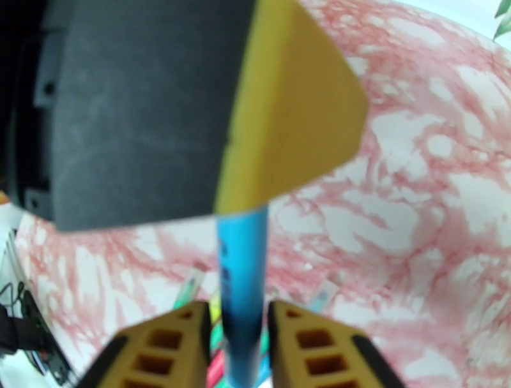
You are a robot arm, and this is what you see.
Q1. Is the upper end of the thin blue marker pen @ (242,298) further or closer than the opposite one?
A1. closer

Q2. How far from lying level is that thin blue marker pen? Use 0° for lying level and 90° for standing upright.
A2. 34°

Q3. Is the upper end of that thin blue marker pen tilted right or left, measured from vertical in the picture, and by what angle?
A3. 0°

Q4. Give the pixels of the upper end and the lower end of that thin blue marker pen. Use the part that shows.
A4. (243,205) and (242,387)

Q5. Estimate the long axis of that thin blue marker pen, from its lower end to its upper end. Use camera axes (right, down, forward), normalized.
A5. x=0.01, y=-0.96, z=-0.30

